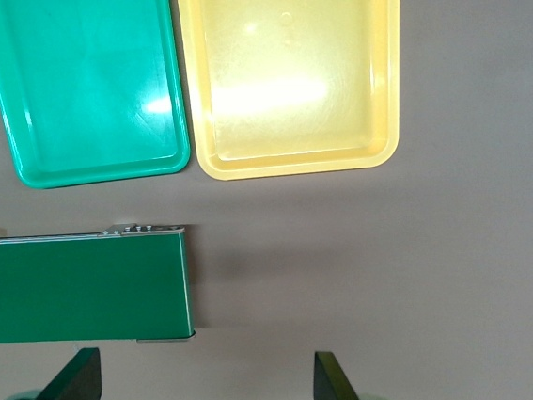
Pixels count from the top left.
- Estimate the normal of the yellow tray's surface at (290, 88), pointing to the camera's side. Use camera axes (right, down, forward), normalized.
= (0.02, 0.16, -0.99)
